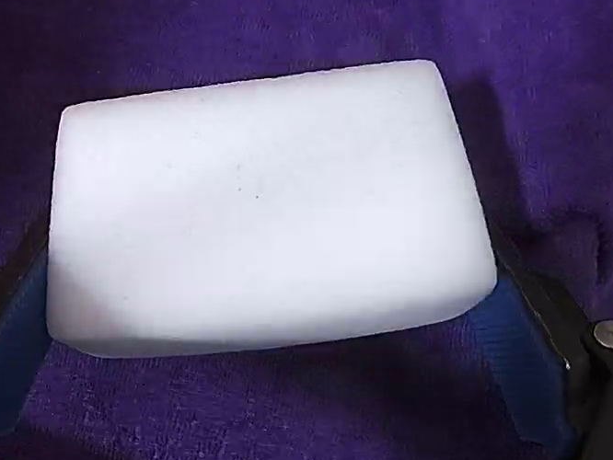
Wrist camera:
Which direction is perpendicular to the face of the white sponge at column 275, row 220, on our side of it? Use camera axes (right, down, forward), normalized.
x=-0.02, y=-0.23, z=-0.97
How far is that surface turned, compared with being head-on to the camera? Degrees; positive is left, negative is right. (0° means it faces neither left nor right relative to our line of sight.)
4
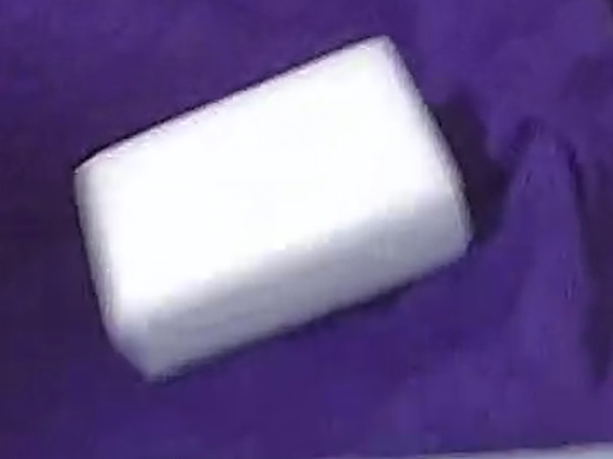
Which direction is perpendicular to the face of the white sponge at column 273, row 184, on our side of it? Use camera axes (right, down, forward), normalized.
x=-0.23, y=-0.49, z=-0.84
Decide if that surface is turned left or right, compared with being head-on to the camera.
Left.
